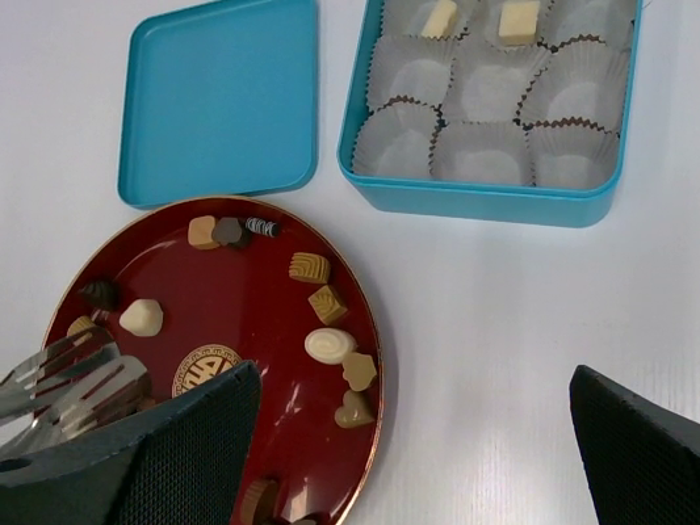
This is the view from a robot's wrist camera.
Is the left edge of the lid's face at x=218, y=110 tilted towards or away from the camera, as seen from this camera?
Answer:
away from the camera
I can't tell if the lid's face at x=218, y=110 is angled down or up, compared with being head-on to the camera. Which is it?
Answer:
up
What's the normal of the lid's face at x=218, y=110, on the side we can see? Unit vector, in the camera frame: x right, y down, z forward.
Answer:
x=-0.36, y=-0.25, z=-0.90
